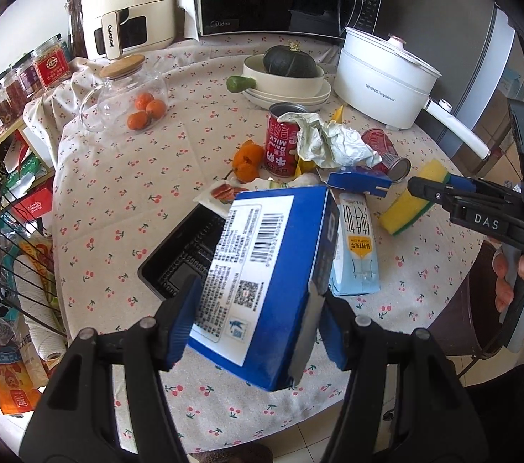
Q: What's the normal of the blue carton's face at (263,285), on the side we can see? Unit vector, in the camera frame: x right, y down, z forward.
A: x=-0.49, y=-0.44, z=-0.75
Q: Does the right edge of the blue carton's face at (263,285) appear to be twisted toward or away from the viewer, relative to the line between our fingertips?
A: Toward
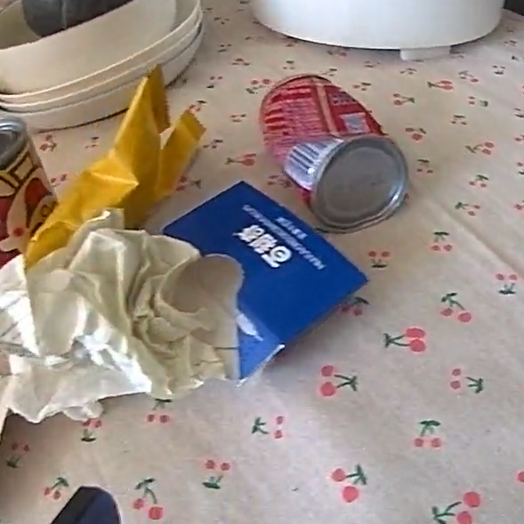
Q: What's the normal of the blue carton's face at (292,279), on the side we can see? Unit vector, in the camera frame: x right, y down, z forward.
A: x=-0.12, y=-0.64, z=-0.76
